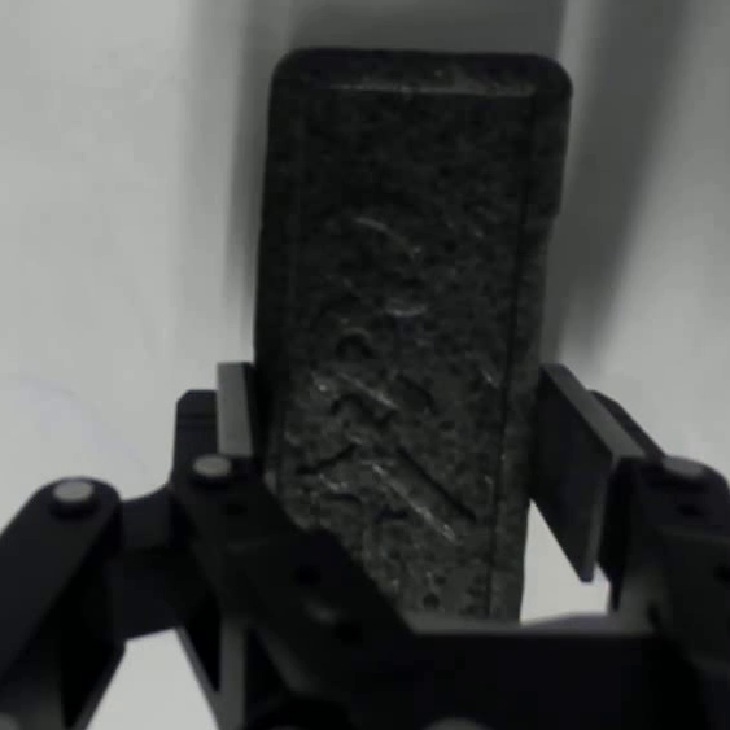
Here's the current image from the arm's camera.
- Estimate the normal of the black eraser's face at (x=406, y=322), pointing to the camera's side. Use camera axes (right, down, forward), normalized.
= (0.08, 0.18, -0.98)
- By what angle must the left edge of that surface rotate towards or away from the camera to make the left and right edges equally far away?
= Turn it 7 deg away from the camera.
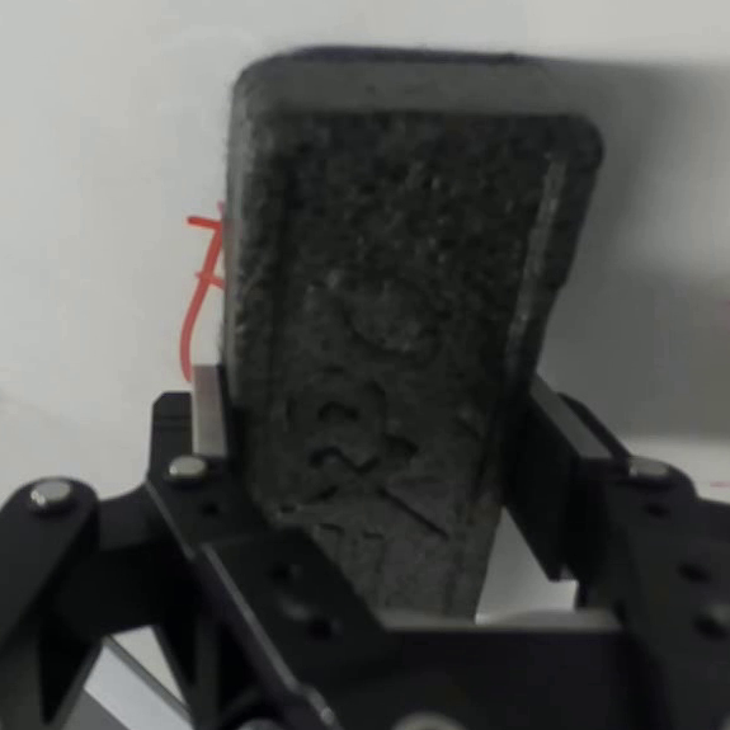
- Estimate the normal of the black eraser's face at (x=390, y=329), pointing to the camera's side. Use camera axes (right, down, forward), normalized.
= (0.14, 0.49, -0.86)
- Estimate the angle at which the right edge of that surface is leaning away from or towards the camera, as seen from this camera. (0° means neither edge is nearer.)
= 11 deg away.
